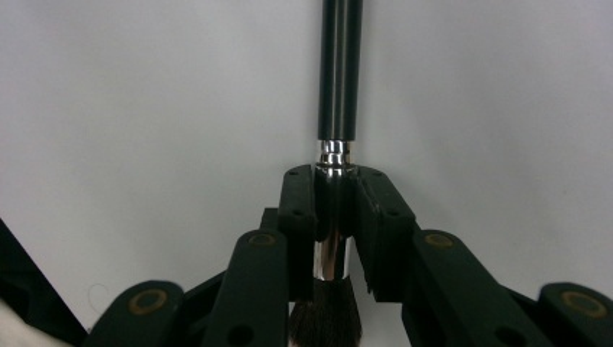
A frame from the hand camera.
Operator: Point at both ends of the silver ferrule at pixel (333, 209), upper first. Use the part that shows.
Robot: (335, 141) and (332, 280)
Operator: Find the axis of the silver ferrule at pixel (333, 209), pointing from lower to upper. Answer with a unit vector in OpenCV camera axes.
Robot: (0.01, -0.99, -0.16)
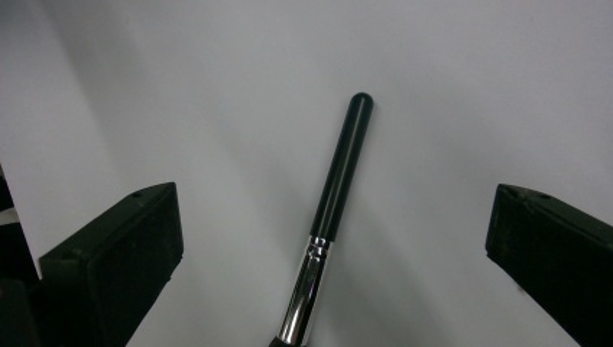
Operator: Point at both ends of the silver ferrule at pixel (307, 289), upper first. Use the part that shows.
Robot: (320, 238) and (292, 345)
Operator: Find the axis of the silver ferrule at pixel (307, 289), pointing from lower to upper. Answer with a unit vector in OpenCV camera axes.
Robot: (0.26, -0.96, 0.13)
